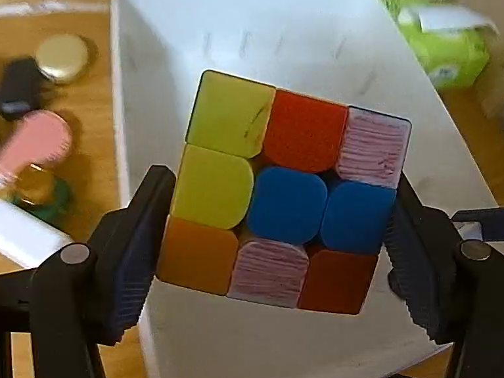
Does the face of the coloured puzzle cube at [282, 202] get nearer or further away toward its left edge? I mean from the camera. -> nearer
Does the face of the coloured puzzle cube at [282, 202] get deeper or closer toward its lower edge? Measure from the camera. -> deeper
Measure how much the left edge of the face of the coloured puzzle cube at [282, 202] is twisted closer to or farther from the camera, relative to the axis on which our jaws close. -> closer by 6 deg
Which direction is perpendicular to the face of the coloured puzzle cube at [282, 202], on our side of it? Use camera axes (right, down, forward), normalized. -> x=0.07, y=0.13, z=-0.99
